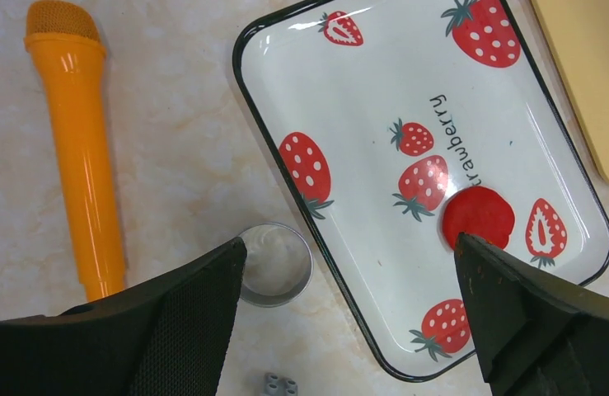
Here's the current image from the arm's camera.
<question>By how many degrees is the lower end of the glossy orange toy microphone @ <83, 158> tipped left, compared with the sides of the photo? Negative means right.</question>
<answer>-9</answer>
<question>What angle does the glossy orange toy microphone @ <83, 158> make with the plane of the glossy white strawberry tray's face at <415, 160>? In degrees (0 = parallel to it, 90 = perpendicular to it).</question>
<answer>5 degrees</answer>
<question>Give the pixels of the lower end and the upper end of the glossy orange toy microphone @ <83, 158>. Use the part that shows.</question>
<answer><105, 298> and <58, 0></answer>
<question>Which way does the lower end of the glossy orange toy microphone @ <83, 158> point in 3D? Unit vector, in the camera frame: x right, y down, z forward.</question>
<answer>[0.11, 0.99, 0.05]</answer>
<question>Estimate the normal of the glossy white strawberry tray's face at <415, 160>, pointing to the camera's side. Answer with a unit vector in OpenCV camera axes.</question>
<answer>[0.01, -0.03, -1.00]</answer>
